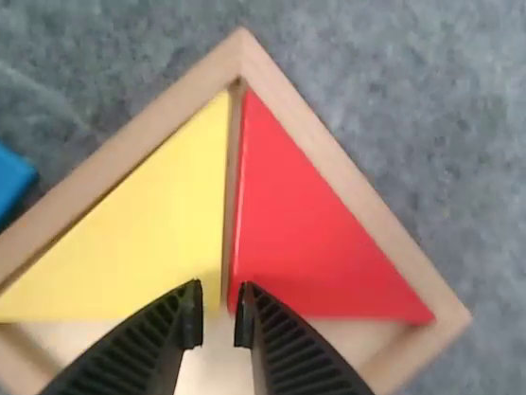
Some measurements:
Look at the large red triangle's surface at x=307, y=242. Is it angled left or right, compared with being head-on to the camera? Right.
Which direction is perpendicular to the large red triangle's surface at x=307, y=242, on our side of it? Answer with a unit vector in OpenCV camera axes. (0.21, 0.03, -0.98)
